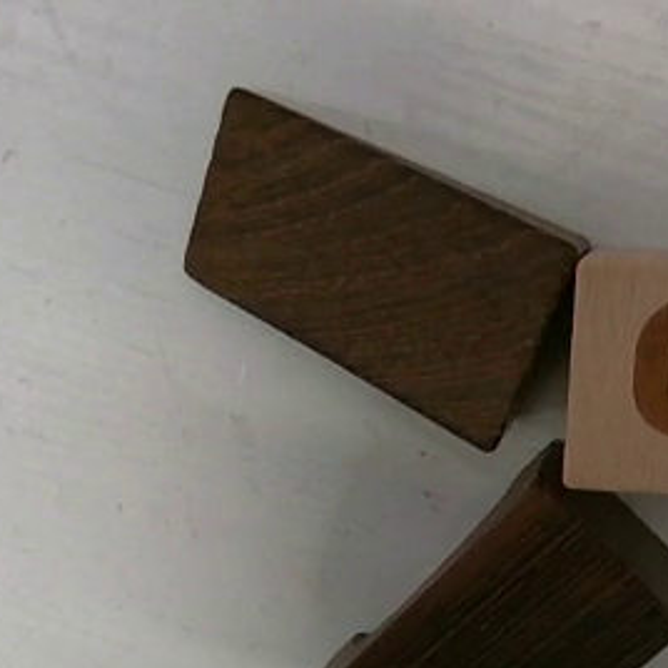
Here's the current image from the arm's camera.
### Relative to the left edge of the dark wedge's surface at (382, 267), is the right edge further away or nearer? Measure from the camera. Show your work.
Normal (right, down, forward): [-0.61, -0.04, -0.79]
Result: Nearer.

